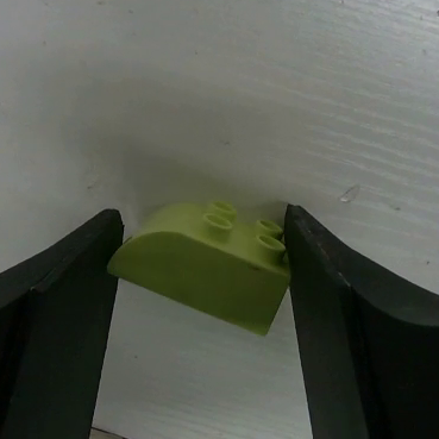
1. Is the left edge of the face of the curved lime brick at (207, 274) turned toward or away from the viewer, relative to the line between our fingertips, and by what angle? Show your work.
Normal (right, down, forward): x=-0.11, y=0.38, z=-0.92
Line between the fingertips: x=1.00, y=-0.01, z=-0.01
Result: 6 degrees away
